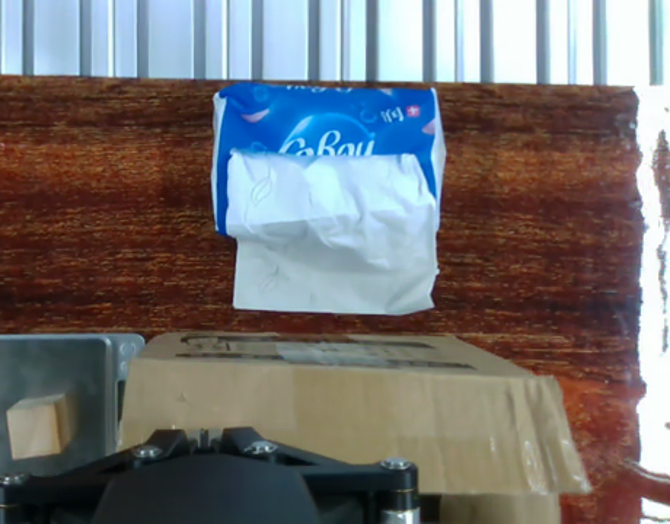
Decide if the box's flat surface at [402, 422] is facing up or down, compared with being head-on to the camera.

up

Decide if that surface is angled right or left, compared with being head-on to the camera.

right

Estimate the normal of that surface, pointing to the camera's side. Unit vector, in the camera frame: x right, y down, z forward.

(0.15, -0.54, -0.83)

